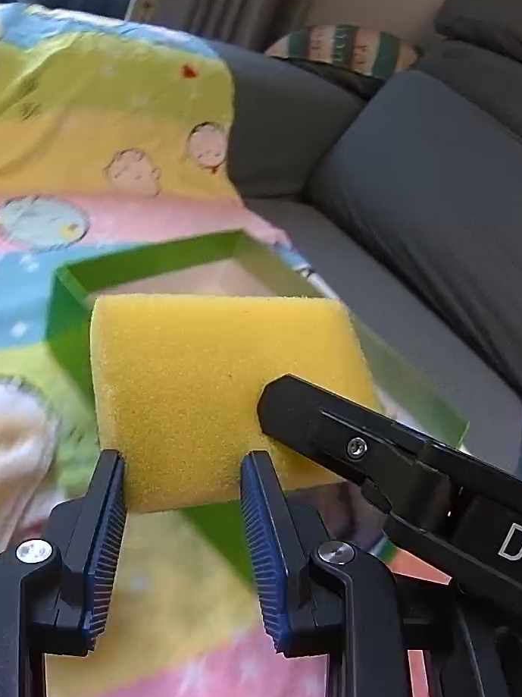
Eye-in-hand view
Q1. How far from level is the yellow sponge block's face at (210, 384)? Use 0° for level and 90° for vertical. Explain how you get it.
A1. Normal (right, down, forward): x=0.42, y=-0.42, z=-0.81
Up: x=0.39, y=-0.70, z=-0.60
Result: 20°

